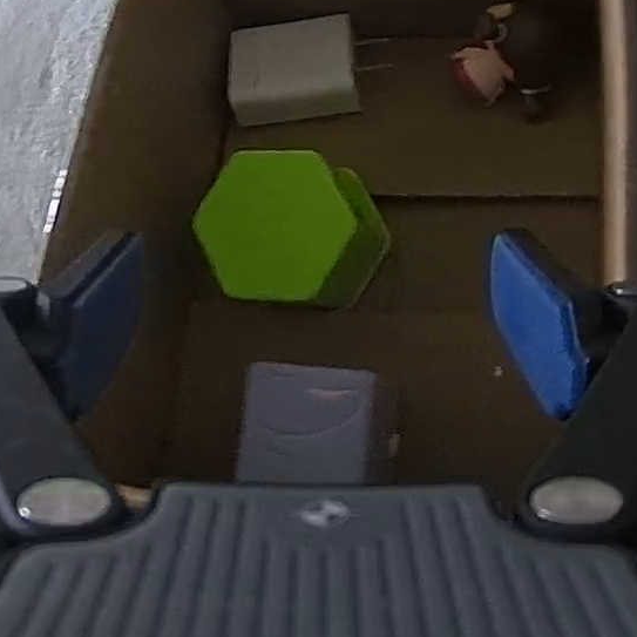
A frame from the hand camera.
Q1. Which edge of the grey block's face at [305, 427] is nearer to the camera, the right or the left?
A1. Right

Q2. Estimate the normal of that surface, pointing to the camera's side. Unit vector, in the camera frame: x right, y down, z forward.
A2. (-0.29, -0.20, -0.94)

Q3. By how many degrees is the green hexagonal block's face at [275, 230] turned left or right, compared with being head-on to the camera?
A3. Left by 17°

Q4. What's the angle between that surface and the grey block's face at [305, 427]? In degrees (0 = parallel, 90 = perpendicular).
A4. 9°

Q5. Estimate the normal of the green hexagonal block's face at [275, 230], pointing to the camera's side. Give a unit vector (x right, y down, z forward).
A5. (-0.24, -0.05, -0.97)

